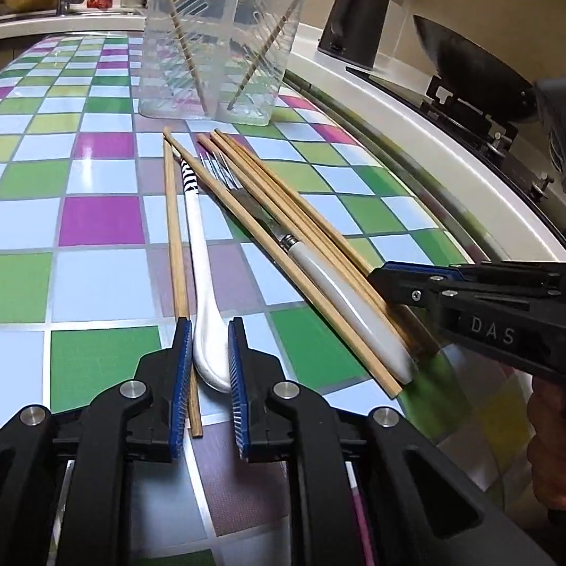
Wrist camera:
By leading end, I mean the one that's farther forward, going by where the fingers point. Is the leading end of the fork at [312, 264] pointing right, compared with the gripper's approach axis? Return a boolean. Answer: false
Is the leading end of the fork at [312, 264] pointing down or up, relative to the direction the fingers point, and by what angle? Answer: up by 29 deg
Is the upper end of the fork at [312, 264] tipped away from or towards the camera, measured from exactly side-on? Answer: away
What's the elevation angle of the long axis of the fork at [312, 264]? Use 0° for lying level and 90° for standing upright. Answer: 4 deg
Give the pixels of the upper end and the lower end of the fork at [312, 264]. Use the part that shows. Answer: [201, 156] and [414, 377]
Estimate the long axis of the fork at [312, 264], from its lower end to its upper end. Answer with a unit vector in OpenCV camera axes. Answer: [-0.59, -0.68, 0.43]
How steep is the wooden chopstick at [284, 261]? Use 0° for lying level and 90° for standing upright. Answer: 0 deg
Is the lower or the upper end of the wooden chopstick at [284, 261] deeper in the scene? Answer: upper
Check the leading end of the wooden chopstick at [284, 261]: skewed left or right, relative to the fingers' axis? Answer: left
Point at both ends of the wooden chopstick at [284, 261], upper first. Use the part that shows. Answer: [163, 133] and [398, 394]
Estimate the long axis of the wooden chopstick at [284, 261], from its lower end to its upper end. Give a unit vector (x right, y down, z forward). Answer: [-0.61, -0.71, 0.35]
